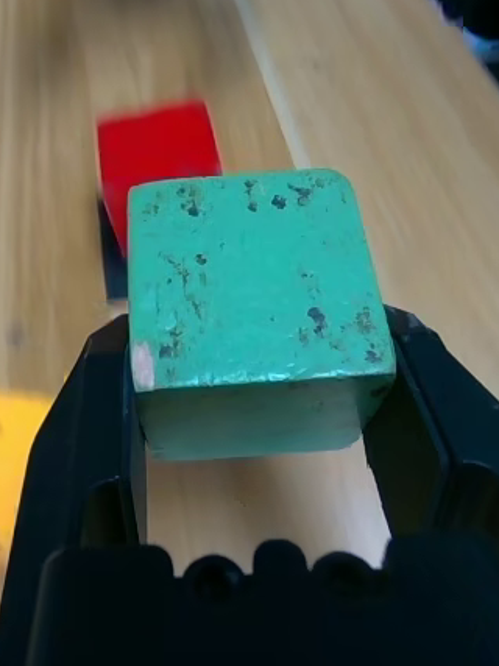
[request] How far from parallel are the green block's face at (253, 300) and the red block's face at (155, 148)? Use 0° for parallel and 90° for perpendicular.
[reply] 6 deg
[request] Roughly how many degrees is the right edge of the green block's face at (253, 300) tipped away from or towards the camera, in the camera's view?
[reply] 4 deg away
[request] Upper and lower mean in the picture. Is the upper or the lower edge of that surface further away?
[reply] Upper
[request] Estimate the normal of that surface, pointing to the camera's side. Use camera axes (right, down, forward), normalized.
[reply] x=0.05, y=-0.43, z=-0.90
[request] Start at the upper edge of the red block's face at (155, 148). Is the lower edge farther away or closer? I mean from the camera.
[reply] Closer
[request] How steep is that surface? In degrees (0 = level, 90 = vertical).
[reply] 1 deg
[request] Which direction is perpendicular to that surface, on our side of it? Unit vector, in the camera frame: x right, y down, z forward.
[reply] x=-0.03, y=-0.49, z=-0.87
